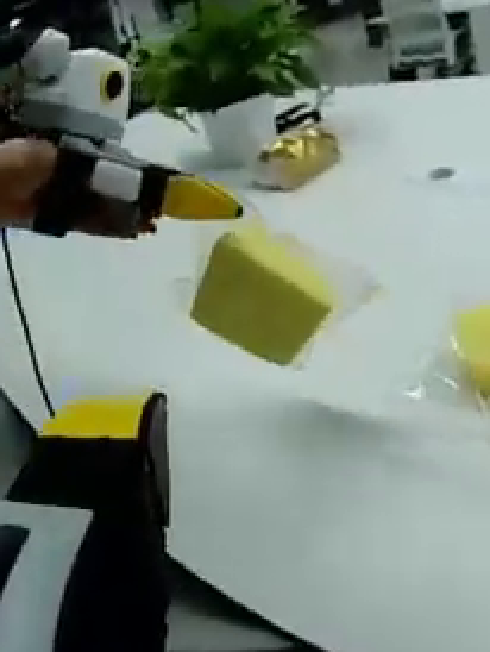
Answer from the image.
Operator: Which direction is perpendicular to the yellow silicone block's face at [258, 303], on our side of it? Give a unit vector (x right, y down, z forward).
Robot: (-0.32, 0.54, -0.78)
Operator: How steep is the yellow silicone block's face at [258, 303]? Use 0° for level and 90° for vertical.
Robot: 83 degrees.
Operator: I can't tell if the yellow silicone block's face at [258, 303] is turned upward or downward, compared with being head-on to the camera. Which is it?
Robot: Down.
